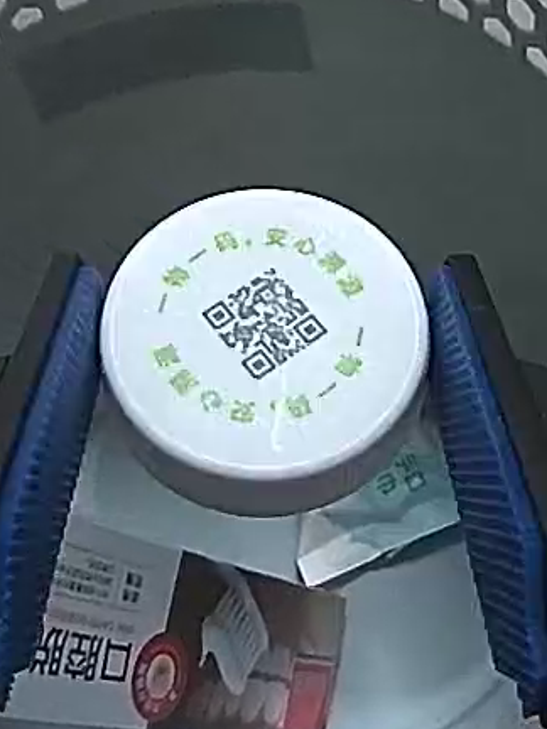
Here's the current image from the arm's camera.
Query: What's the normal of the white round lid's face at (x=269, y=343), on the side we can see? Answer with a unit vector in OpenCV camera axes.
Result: [0.00, -0.35, -0.94]
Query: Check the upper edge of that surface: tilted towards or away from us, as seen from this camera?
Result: Away from us.
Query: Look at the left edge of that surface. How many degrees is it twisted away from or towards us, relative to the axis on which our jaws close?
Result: 1 deg away from us.
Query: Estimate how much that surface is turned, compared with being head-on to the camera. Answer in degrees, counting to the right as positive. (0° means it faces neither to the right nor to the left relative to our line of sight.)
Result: -1
